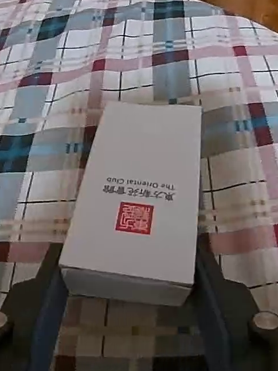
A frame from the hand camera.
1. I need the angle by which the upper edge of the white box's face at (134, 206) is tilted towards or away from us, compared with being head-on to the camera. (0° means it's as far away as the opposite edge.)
Away by 29°.
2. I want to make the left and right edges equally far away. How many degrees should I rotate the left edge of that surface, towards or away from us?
Turn it towards us by 1°.
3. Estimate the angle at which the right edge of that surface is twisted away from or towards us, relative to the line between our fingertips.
Towards by 3°.
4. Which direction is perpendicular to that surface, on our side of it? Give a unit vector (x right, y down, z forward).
(-0.01, -0.54, -0.84)
